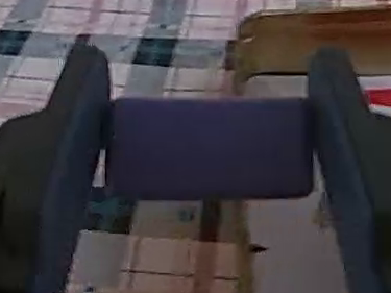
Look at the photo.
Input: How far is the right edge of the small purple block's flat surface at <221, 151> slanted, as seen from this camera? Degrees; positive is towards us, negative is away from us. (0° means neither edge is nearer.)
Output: -4
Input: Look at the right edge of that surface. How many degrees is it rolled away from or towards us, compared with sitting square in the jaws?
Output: 2 degrees away
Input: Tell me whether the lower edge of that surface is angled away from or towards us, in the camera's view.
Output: Away
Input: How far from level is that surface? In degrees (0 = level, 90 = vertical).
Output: 50 degrees
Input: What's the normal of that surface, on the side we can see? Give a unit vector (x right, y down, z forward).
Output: (0.03, 0.15, -0.99)
